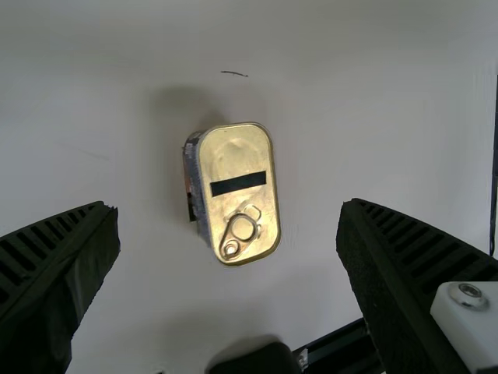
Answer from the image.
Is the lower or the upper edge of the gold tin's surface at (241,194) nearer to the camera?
Upper.

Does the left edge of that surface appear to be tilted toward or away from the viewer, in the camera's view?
Toward.

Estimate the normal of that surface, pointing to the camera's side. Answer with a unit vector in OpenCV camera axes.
x=0.44, y=0.13, z=-0.89

